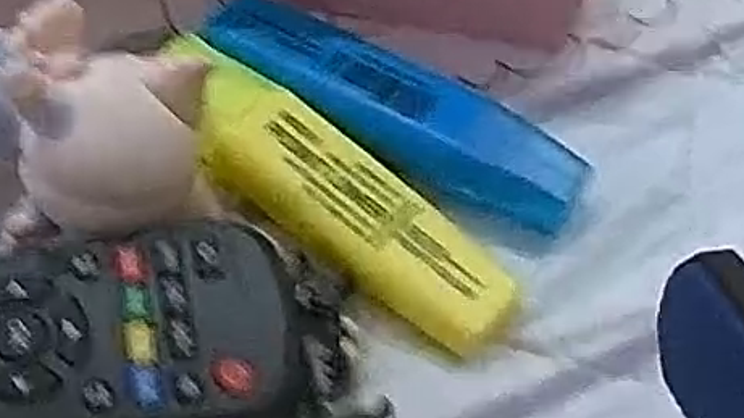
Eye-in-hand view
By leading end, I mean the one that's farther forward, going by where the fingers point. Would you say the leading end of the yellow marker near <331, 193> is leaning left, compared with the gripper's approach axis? yes
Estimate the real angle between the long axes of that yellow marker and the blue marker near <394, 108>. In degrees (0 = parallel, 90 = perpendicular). 9°
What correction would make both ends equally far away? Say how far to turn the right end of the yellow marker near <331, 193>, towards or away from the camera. turn it 19° away from the camera
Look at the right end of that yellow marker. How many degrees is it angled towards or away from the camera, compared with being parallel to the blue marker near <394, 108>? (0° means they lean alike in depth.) 2° towards the camera
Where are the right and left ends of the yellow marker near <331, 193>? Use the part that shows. <498, 333> and <165, 49>
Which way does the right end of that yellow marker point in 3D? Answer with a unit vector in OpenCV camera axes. [0.74, 0.62, -0.27]
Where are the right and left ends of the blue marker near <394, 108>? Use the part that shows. <574, 208> and <215, 6>
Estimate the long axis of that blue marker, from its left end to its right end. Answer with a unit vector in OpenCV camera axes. [0.83, 0.51, -0.24]
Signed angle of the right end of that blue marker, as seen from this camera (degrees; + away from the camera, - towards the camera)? -16
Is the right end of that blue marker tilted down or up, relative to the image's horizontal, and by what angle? 29° down
